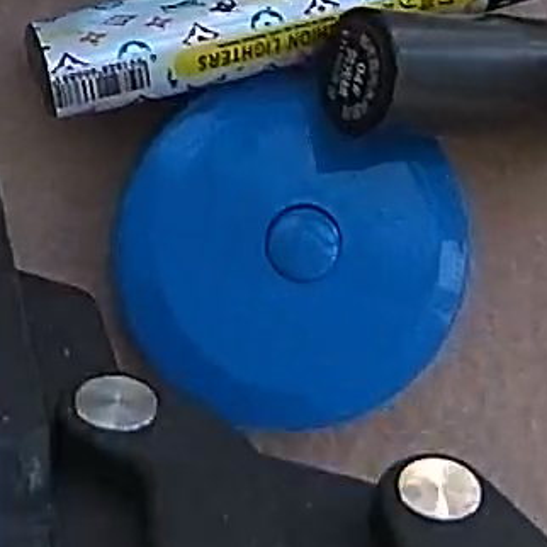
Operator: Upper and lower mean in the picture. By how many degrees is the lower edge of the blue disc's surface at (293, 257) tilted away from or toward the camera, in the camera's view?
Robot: toward by 7 deg
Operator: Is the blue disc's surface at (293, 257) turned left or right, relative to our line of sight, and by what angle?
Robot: right by 13 deg
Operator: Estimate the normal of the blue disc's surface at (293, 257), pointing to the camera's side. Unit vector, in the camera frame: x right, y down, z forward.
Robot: x=0.21, y=-0.10, z=-0.97
